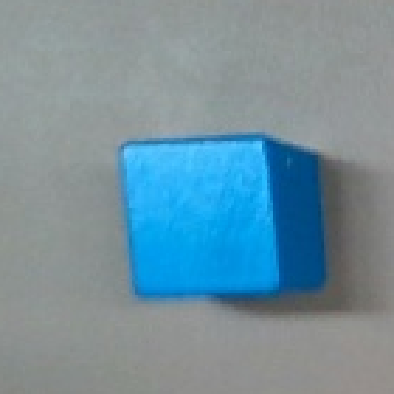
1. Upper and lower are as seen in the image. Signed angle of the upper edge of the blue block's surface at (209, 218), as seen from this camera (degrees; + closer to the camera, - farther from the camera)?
1
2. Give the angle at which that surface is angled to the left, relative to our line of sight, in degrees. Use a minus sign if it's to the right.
20
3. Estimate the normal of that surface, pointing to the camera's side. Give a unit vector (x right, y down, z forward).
[-0.34, 0.00, -0.94]
